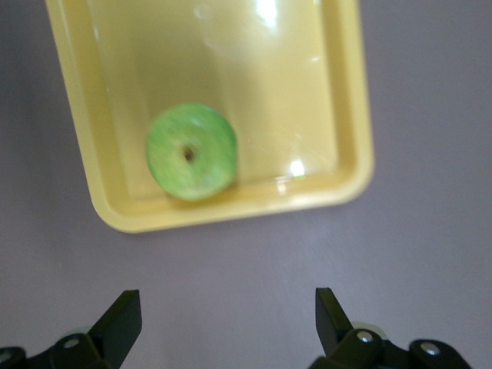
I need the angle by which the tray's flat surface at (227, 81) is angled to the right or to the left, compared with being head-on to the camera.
5 deg to the left

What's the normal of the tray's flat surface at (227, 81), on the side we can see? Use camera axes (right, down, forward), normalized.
(-0.02, 0.12, -0.99)

